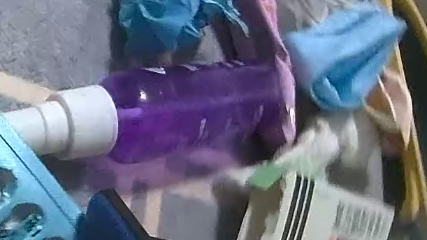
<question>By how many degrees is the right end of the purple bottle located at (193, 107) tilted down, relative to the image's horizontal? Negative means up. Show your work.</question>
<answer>Ends: right (281, 92); left (104, 120)
Result: -9</answer>
